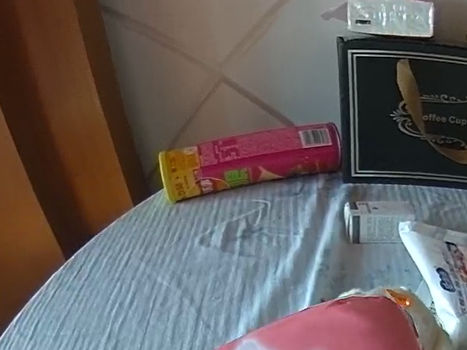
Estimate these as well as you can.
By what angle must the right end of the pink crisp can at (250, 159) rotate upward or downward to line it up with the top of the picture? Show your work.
Ends: right (341, 147); left (162, 179)
Result: turn it 10 degrees down

